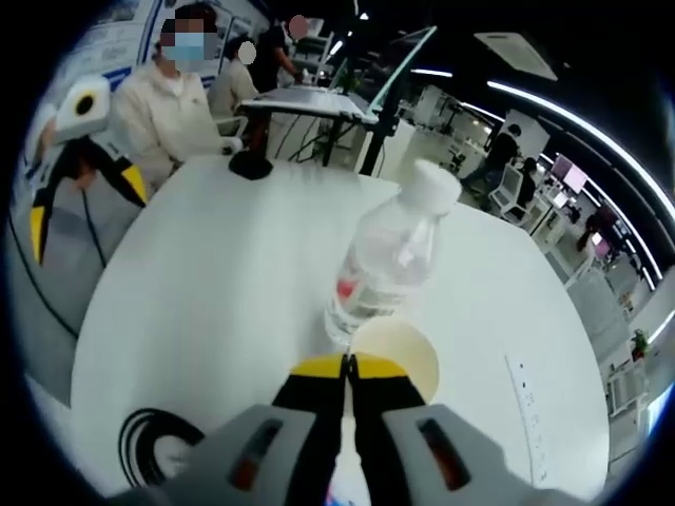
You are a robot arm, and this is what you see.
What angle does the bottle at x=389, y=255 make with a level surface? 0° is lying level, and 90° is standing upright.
79°
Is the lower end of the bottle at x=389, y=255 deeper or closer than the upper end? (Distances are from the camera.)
deeper
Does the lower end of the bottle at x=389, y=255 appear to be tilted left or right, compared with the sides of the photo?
left
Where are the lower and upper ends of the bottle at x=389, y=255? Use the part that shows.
x=329, y=338 and x=445, y=170
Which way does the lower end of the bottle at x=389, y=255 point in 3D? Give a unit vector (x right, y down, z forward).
x=-0.38, y=0.73, z=0.56
